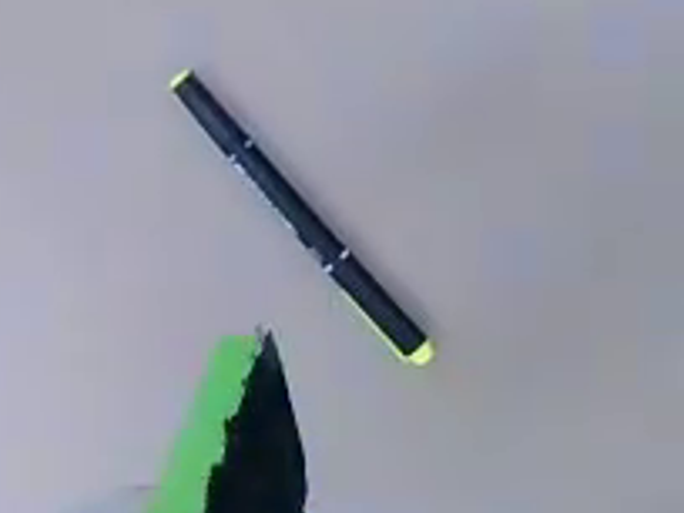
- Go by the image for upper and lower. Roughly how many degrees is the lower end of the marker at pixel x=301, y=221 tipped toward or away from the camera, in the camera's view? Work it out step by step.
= Ends: lower x=429, y=362; upper x=177, y=76
Axis, upper to lower (right, down, forward): [0.66, 0.75, 0.09]
Result: 3° away from the camera
